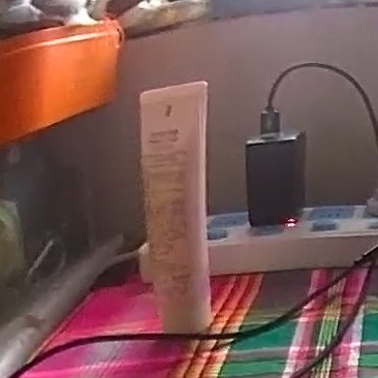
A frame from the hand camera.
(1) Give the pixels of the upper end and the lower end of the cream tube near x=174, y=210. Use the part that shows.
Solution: x=175, y=84 and x=184, y=336
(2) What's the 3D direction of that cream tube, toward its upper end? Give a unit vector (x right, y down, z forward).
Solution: (-0.09, -0.99, -0.11)
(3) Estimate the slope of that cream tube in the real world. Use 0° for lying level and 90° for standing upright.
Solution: 84°
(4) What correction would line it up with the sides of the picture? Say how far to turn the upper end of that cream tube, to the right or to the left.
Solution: Turn it right by 2°
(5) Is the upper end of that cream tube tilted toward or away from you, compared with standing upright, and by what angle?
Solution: Away by 5°
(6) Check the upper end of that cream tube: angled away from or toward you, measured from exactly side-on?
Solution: Toward
